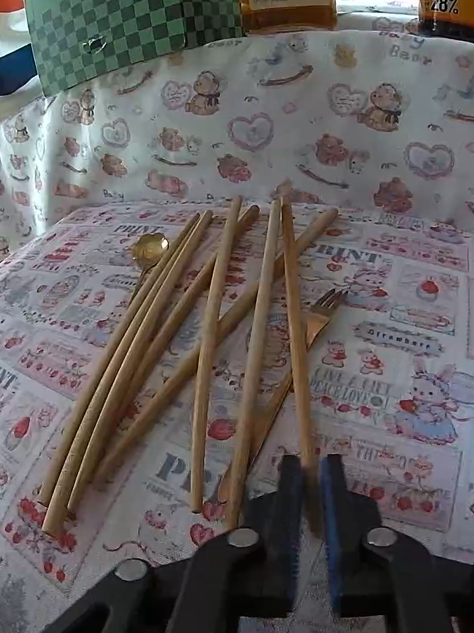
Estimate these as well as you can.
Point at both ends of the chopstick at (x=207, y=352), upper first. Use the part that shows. (x=235, y=195) and (x=193, y=511)
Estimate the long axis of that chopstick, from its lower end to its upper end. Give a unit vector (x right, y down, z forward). [0.05, -0.68, 0.73]
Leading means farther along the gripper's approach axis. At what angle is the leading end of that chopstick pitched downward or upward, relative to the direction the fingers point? up by 37 degrees
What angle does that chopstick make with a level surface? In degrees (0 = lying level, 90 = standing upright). 2 degrees
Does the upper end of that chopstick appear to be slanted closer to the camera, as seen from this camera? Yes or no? no
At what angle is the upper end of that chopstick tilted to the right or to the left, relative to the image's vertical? right by 8 degrees
